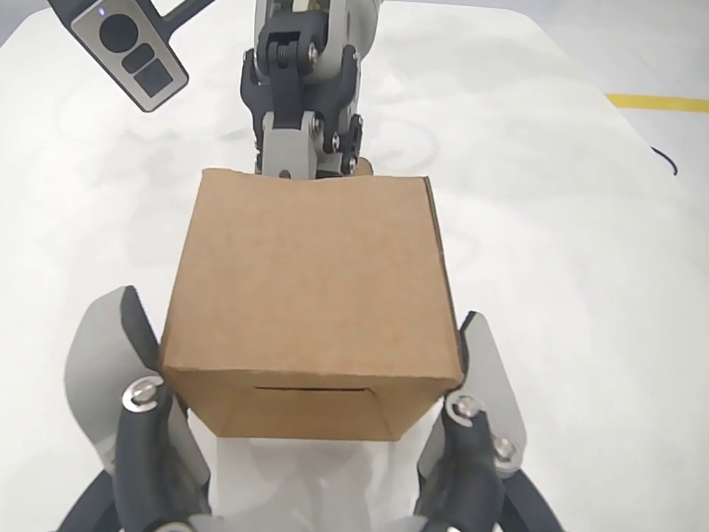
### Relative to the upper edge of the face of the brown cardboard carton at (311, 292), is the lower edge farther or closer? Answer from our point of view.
Closer

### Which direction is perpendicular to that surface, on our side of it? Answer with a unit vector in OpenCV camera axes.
[0.09, -0.66, -0.74]

